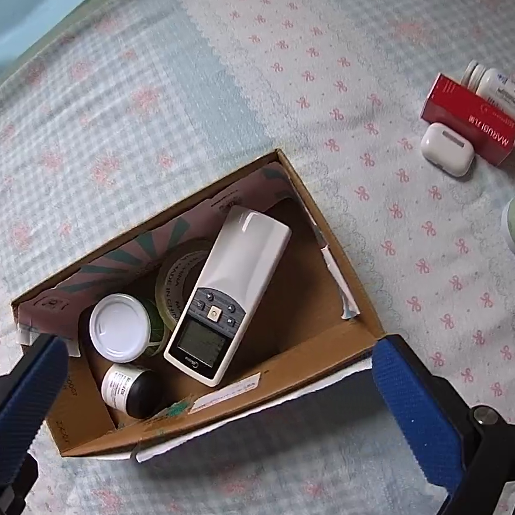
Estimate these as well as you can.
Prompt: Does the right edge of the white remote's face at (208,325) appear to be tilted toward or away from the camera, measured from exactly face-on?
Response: Toward the camera

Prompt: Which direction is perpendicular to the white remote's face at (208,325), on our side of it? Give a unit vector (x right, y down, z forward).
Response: [-0.27, -0.08, -0.96]

